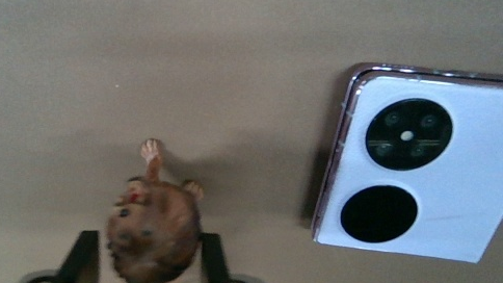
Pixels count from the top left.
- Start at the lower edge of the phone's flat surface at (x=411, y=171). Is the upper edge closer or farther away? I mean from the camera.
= closer
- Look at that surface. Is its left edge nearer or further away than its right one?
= nearer
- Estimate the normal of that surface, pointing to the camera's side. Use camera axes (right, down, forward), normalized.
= (0.09, 0.48, -0.87)
